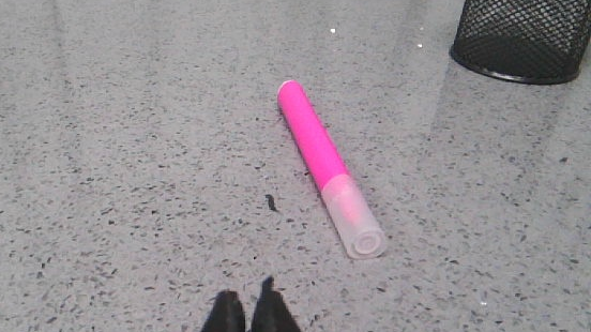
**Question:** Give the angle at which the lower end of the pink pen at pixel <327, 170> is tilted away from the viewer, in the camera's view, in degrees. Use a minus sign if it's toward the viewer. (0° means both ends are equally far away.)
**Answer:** -50

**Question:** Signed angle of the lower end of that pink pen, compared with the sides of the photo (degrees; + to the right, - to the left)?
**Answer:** 27

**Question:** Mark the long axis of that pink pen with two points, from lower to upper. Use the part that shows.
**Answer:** <372, 258> and <283, 83>

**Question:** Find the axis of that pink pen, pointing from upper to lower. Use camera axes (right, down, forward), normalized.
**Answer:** (0.26, 0.60, -0.76)

